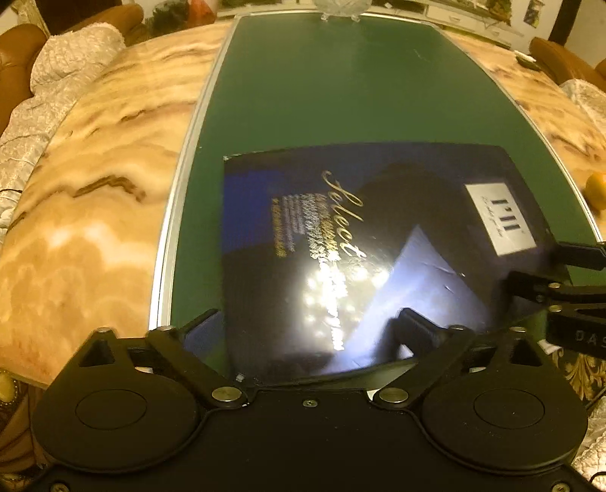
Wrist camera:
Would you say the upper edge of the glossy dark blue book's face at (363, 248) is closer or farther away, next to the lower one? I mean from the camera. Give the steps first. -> Normal (right, down, forward): (0.01, -0.46, -0.89)
Result: farther away
